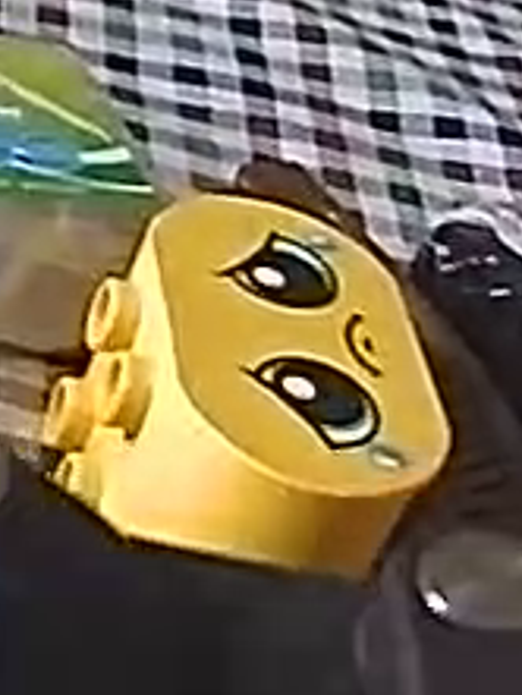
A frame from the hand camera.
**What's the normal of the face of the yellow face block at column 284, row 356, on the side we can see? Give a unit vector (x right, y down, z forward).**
x=0.37, y=-0.78, z=-0.51

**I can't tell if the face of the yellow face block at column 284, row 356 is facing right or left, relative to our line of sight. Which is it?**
right

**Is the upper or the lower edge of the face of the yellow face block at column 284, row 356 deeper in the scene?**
upper

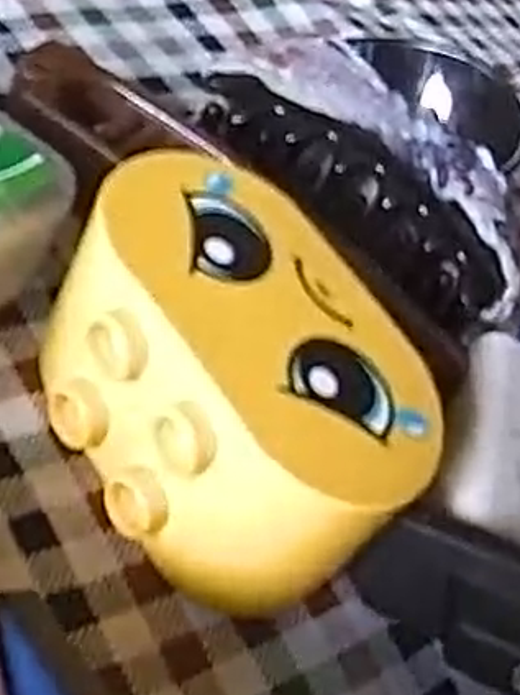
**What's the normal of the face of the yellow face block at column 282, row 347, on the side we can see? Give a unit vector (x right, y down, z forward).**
x=0.44, y=-0.61, z=-0.66

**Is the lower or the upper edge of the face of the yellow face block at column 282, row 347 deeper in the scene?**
upper

